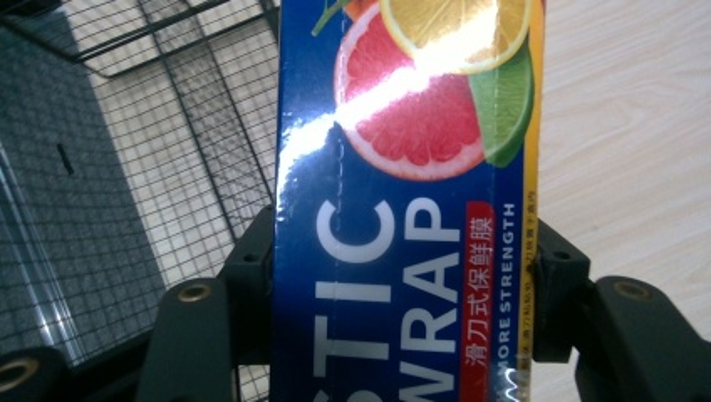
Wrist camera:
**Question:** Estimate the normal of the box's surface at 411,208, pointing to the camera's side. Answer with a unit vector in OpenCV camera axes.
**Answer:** [-0.08, 0.00, -1.00]

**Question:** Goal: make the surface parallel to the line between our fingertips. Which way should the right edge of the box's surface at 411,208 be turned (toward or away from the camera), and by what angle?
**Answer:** Turn it 4 degrees away from the camera

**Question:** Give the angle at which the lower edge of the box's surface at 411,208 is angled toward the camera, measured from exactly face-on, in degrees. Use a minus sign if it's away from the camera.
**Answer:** -1

